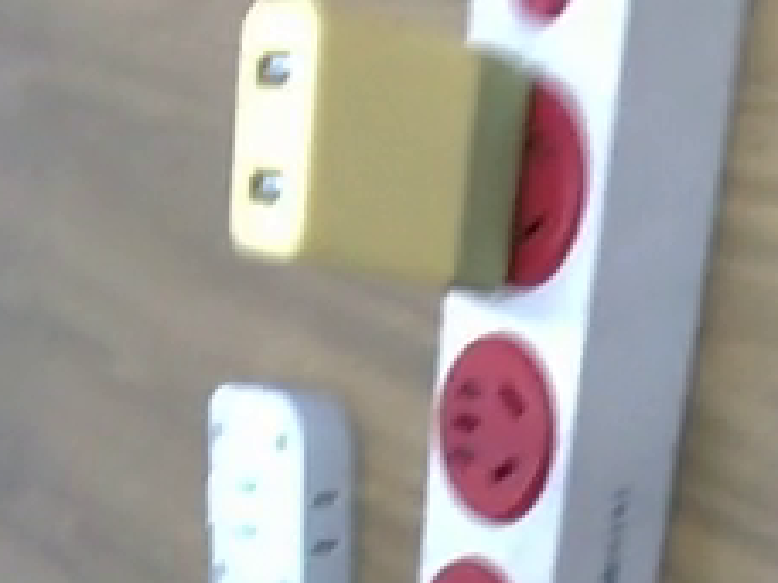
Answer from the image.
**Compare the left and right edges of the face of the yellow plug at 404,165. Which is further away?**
Right.

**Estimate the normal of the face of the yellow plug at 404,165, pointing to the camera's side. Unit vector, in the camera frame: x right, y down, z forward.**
[0.49, 0.12, -0.87]

